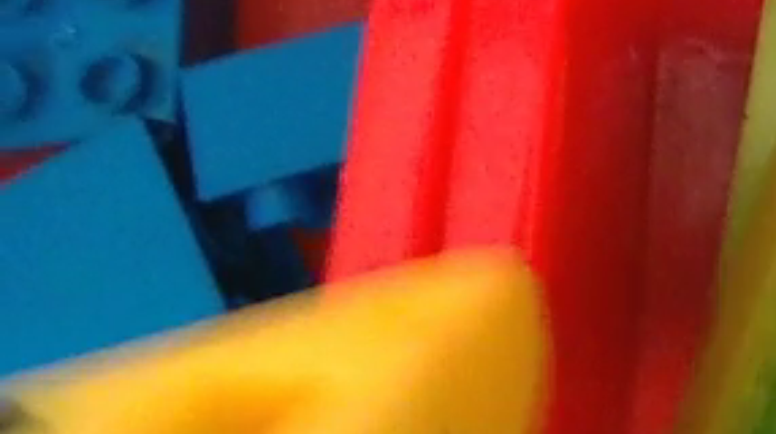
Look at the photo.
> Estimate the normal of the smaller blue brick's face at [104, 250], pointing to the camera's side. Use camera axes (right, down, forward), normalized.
[-0.31, -0.07, -0.95]
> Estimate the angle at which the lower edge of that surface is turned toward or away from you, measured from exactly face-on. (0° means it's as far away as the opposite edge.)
5° toward
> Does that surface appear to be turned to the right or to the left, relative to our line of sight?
left
